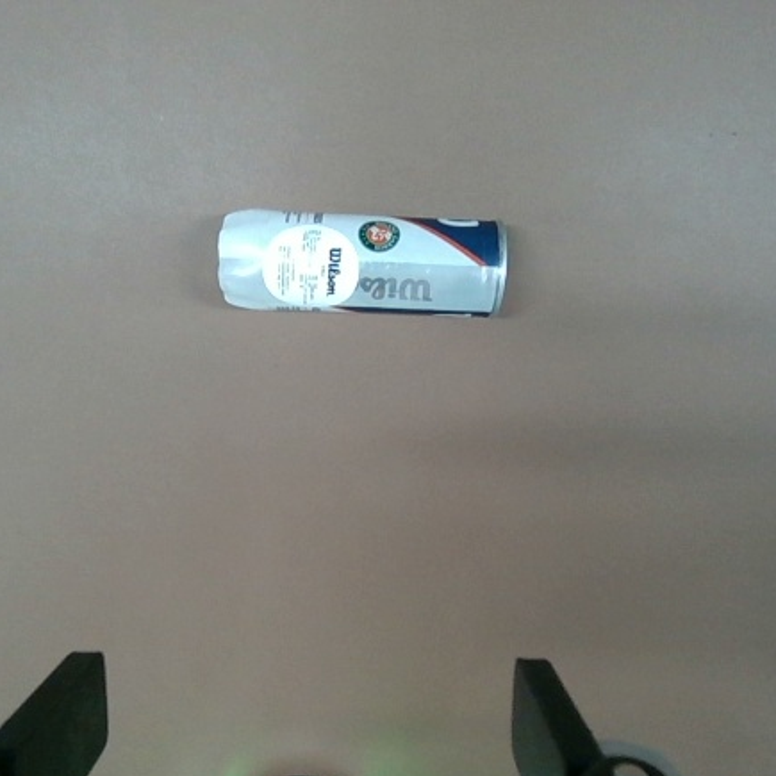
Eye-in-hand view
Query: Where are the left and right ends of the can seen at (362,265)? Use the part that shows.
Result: (218,257) and (506,273)
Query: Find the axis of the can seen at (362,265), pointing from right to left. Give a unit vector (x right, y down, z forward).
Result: (-1.00, -0.05, -0.05)
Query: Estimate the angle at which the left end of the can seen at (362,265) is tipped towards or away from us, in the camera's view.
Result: 0 deg
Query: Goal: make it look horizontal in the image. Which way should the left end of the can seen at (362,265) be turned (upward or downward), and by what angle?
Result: Turn it down by 3 deg
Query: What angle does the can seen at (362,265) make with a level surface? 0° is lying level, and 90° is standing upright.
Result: 0 deg
